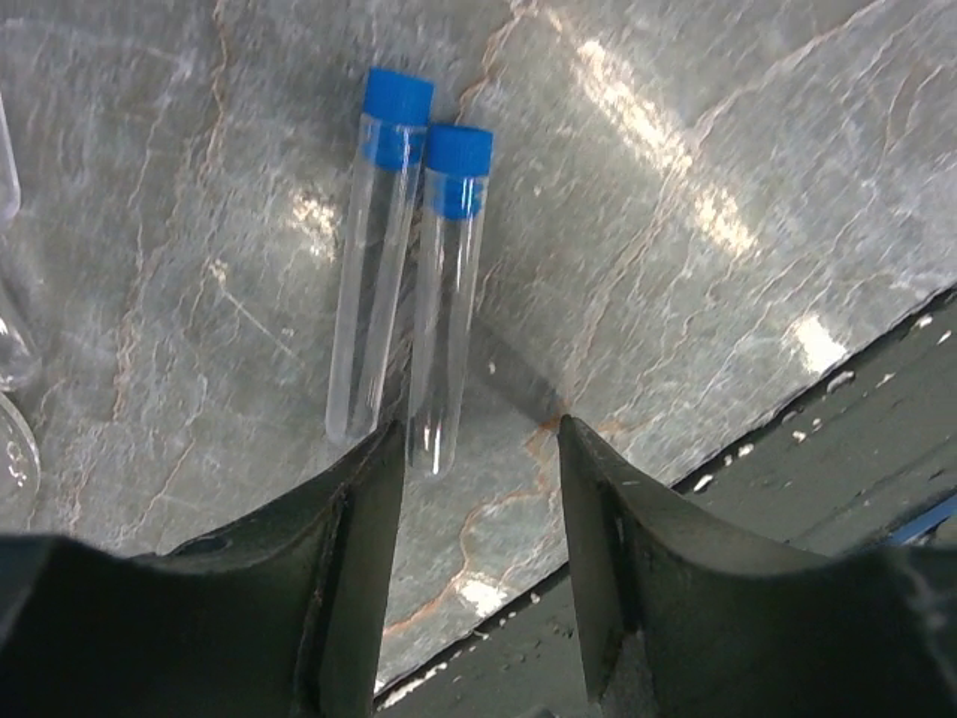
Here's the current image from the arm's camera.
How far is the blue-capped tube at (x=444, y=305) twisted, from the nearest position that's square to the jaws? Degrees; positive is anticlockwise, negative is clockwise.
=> -8
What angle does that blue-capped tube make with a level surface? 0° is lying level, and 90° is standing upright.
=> 3°
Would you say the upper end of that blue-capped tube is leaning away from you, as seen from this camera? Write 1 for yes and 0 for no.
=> 0
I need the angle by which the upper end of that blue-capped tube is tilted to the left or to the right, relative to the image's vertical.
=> 6° right
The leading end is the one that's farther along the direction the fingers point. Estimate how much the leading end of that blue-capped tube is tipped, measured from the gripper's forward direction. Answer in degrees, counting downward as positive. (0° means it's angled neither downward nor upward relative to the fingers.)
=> -68
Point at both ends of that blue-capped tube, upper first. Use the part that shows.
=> (x=463, y=126) and (x=426, y=476)
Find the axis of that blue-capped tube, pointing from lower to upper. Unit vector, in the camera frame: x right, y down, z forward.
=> (0.12, -0.88, -0.47)
